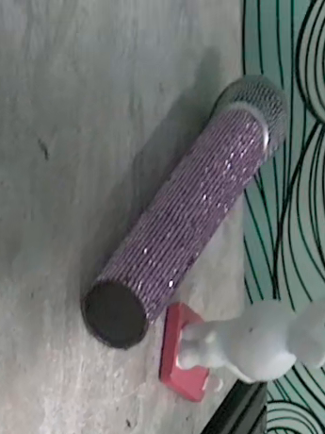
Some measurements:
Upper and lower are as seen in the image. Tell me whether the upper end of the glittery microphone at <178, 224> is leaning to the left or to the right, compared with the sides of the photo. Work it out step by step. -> Ends: upper <271, 82>; lower <101, 341>
Result: to the right
